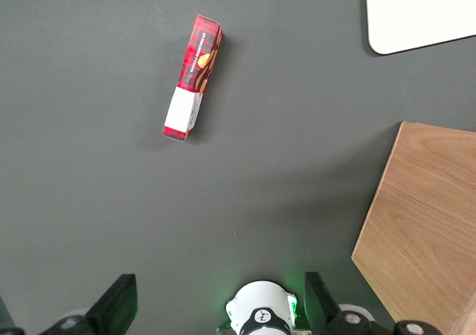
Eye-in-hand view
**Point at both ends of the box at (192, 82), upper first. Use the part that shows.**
(212, 20) and (173, 138)

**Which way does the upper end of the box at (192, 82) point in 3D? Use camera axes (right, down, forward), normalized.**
(0.37, -0.89, -0.27)

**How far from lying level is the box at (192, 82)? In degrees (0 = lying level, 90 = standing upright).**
1 deg.

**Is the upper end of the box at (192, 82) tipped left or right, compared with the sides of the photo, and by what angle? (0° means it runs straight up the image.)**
18 deg right.

